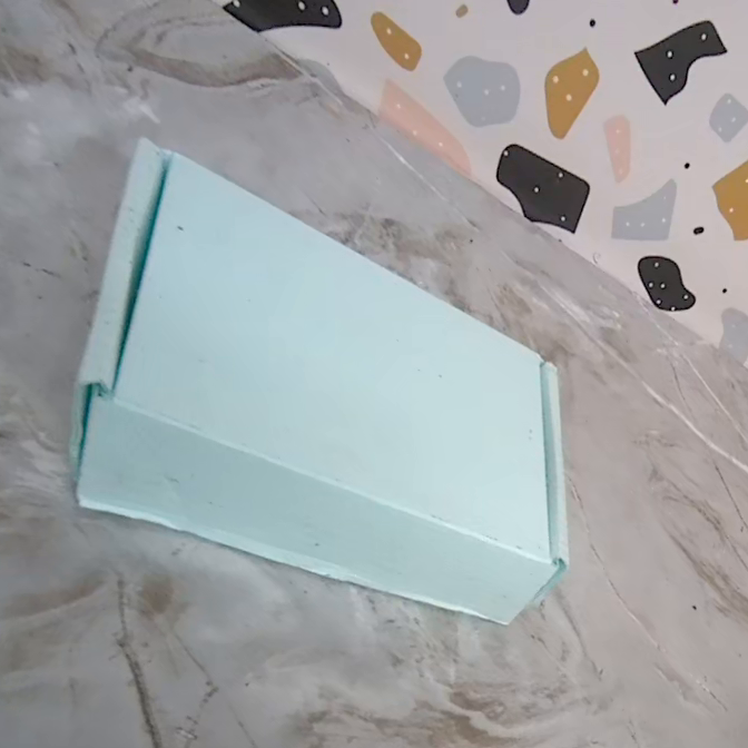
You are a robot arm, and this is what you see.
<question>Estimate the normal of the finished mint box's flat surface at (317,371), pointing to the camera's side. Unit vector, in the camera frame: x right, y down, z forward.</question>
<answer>x=0.40, y=-0.64, z=-0.66</answer>
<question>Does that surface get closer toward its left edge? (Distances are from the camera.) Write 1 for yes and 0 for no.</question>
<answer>1</answer>
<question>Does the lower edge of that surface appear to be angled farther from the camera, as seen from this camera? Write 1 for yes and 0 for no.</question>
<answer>0</answer>
